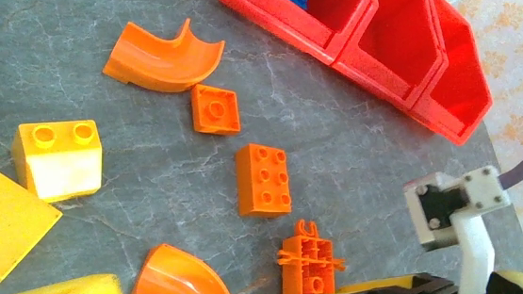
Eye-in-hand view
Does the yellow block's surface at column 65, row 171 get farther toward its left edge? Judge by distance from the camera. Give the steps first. Normal (right, down, forward): x=0.62, y=0.45, z=-0.64
Result: No.
